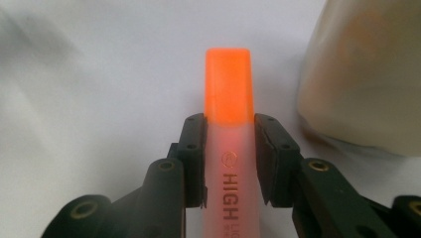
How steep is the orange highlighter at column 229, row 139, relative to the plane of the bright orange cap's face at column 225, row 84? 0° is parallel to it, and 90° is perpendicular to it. 1°
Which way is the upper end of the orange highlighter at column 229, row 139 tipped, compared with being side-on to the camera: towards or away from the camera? away from the camera
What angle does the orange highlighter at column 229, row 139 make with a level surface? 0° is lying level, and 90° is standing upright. 10°
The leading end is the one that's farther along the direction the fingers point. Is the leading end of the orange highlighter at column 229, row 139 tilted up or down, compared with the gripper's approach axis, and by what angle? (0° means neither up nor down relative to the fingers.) up by 57°
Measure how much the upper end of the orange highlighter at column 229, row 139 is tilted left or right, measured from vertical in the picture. left by 3°
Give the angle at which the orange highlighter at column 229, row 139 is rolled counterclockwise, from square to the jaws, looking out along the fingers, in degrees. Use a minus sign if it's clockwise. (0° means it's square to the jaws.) 2
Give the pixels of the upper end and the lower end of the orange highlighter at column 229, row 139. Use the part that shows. column 224, row 48 and column 234, row 237
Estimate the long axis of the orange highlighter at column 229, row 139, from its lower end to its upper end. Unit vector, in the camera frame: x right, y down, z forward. (-0.03, -0.96, 0.27)
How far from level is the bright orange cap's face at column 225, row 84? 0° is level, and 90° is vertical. 10°
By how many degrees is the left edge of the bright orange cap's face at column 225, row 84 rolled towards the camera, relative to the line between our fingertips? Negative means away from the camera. -10
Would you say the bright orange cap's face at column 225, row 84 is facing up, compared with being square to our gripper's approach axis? yes
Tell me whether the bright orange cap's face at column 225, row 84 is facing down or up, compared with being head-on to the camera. up
